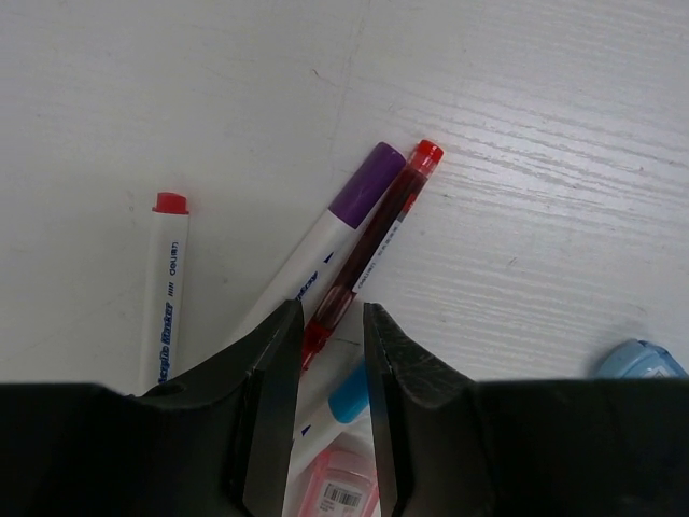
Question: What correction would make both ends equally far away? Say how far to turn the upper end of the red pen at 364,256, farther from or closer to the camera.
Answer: Turn it 7° farther from the camera.

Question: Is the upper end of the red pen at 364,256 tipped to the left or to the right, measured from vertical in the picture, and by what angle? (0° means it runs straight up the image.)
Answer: 32° to the right.

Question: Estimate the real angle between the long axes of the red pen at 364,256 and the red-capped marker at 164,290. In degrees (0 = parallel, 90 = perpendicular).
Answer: 23°.

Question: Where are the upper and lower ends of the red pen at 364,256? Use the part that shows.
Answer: 435,144 and 295,366

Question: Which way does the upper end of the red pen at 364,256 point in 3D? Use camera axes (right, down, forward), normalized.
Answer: (0.52, -0.84, -0.14)

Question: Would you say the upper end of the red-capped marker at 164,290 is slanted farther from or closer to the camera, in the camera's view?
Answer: Closer to the camera.

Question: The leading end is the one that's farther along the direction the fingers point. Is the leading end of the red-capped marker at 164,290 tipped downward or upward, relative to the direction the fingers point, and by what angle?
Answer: 46° upward.

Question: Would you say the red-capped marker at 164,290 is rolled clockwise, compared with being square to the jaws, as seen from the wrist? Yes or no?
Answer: Yes.

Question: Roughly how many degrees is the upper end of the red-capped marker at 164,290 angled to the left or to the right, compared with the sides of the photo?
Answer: 5° to the right.

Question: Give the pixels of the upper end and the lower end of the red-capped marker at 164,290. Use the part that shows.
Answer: 174,192 and 155,392

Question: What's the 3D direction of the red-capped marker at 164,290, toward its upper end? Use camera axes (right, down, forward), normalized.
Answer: (0.15, -0.98, -0.11)

